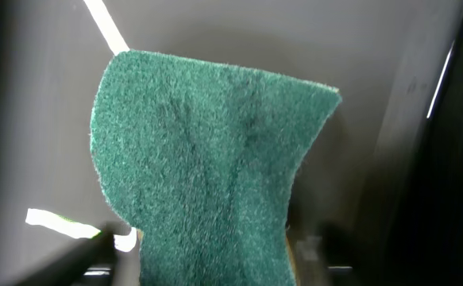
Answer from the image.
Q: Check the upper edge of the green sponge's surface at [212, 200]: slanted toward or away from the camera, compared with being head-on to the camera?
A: toward the camera
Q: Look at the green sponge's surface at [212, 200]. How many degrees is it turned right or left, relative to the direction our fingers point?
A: 2° left
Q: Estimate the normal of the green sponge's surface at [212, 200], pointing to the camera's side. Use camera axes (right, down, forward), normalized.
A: x=0.01, y=0.14, z=-0.99
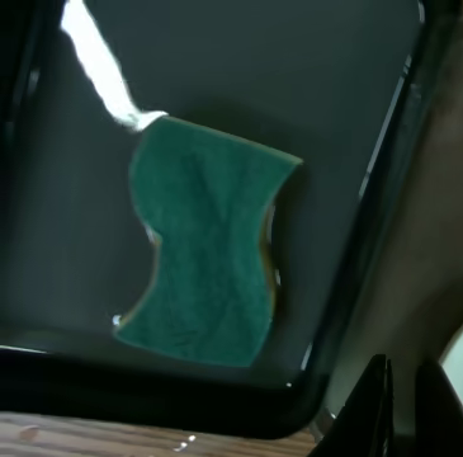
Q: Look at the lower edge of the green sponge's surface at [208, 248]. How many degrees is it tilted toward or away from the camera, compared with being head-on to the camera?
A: 15° away from the camera
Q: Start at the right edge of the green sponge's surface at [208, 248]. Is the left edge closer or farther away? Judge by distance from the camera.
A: farther away
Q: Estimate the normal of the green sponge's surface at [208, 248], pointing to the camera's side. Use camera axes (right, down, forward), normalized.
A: x=-0.09, y=0.22, z=-0.97
